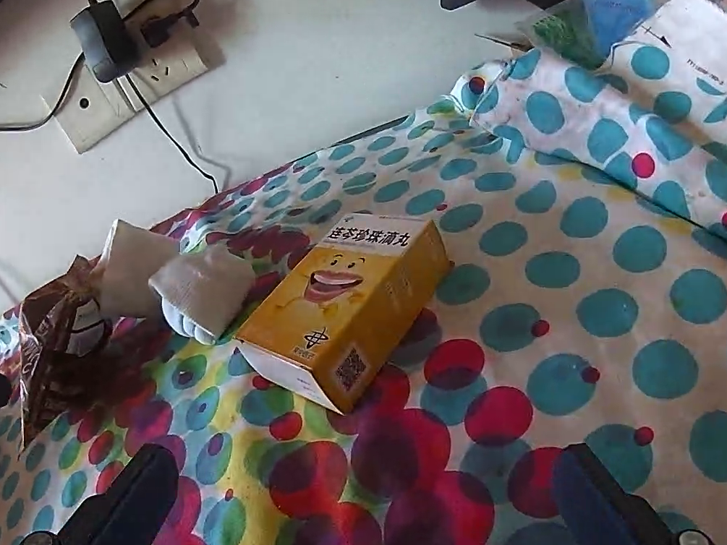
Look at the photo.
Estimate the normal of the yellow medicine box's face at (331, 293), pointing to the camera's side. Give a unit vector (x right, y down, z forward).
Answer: (-0.36, -0.74, -0.57)
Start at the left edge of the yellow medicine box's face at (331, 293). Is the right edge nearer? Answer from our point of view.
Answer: yes
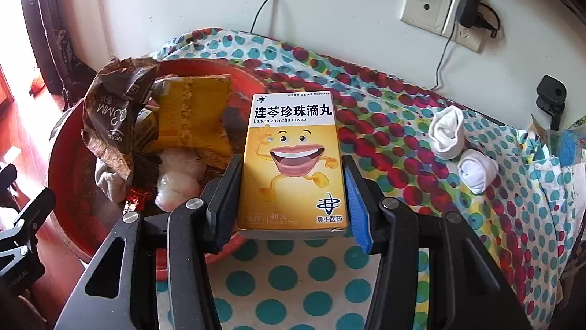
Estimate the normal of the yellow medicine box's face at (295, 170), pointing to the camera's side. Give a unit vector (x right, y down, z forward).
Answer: (-0.08, -0.48, -0.88)
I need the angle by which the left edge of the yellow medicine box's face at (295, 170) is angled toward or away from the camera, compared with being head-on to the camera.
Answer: 4 deg away
